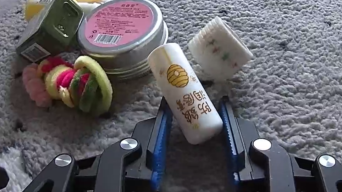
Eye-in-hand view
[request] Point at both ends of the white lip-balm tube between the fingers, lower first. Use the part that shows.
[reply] 209,139 and 159,46
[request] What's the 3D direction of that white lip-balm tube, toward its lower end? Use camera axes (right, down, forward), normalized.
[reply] (0.42, 0.85, -0.33)
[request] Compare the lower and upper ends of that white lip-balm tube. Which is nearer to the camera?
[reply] lower
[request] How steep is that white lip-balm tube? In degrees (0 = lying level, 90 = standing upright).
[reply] 14°
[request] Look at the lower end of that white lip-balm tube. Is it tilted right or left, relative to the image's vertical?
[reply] right
